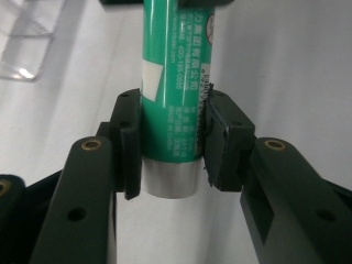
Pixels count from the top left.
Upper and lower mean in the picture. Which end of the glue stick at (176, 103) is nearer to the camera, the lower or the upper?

Upper.

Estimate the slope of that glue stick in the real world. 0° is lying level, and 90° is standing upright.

29°.

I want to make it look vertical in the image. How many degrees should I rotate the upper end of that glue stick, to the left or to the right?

Turn it 4° left.

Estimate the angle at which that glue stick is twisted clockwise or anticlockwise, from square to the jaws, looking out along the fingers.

3° clockwise.

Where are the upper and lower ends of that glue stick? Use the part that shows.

(183, 0) and (169, 197)

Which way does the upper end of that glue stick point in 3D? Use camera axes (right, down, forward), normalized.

[0.07, -0.96, -0.27]

